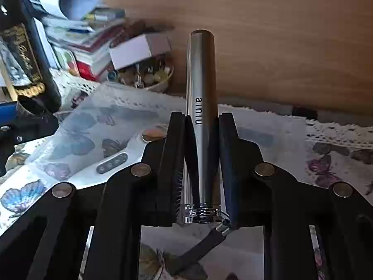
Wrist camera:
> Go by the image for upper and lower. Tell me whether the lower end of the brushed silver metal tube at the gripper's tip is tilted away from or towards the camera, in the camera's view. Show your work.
Ends: lower [208, 222]; upper [199, 29]
Axis, upper to lower (right, down, forward): x=0.01, y=0.96, z=-0.29
Result: Towards
